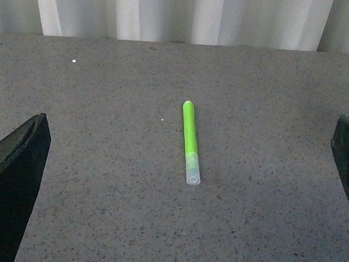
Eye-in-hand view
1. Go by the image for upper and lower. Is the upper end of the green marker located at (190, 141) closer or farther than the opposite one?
farther
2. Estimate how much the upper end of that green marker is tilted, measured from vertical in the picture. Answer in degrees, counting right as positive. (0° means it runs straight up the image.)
-3
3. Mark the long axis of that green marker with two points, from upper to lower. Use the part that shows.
(188, 101) and (193, 184)
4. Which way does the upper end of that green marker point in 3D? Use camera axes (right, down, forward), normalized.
x=0.00, y=-0.70, z=0.72
